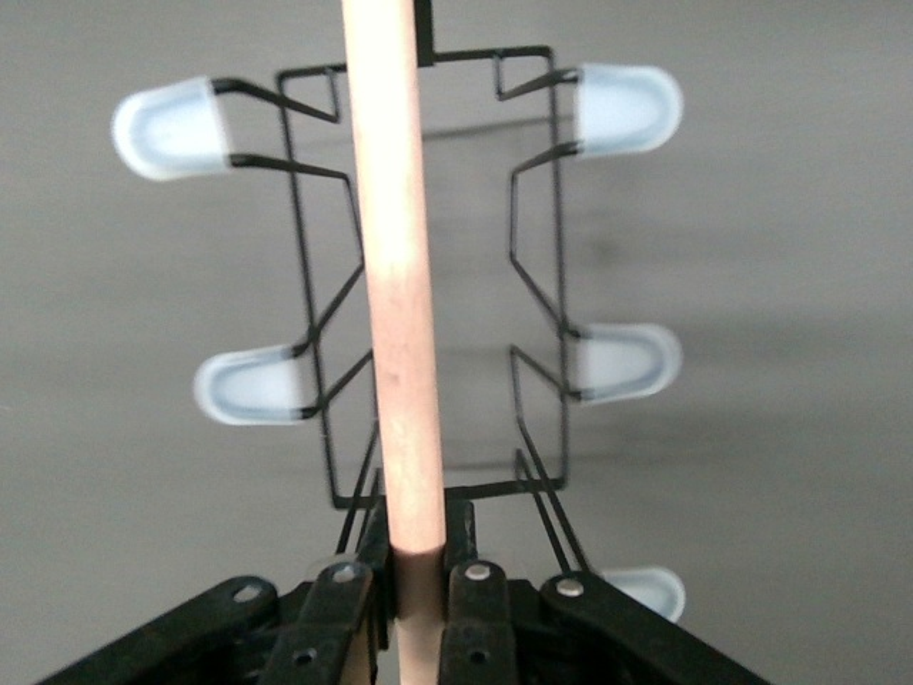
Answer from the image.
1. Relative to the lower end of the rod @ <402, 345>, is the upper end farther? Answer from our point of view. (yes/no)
no
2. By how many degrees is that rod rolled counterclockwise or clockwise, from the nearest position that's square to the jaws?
counterclockwise by 1°
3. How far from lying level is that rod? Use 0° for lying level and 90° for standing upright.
1°
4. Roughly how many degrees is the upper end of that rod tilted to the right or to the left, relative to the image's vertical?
to the left by 4°
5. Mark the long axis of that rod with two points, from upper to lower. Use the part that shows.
<378, 0> and <428, 684>
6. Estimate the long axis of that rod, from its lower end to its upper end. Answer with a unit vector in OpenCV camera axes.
[-0.05, -0.97, -0.23]
